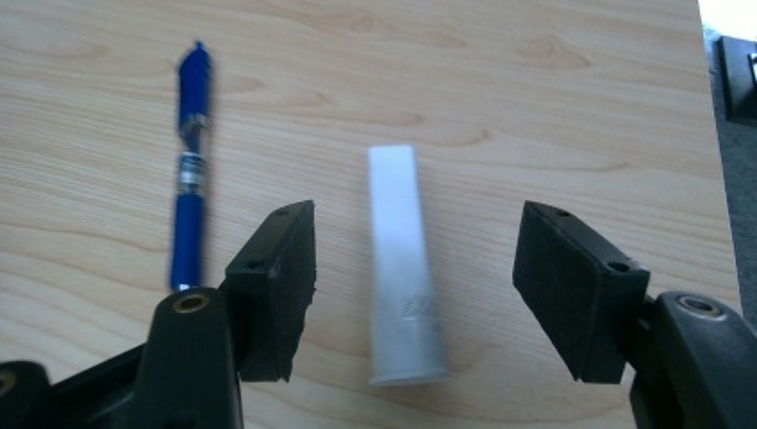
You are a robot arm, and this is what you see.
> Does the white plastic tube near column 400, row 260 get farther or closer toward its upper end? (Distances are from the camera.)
farther
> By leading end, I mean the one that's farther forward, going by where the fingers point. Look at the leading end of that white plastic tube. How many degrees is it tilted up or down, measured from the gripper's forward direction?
up by 43°
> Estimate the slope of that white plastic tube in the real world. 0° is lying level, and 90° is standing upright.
3°
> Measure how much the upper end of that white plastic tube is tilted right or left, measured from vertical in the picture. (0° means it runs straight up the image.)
left by 5°
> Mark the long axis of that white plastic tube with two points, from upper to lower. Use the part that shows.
column 390, row 145 and column 410, row 384
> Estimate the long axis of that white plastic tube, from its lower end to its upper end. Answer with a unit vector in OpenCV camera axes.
x=-0.05, y=-0.88, z=0.48
